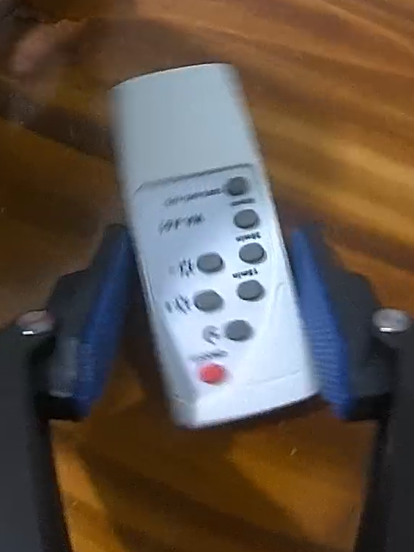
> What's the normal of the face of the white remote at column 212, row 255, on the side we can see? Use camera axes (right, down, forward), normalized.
x=-0.02, y=-0.16, z=-0.99
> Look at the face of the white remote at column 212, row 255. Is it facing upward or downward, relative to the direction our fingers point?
up
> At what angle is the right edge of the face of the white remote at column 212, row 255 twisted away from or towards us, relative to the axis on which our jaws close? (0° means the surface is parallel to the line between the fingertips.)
towards by 1 degree
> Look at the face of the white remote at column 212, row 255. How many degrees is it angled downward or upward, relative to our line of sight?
up by 12 degrees
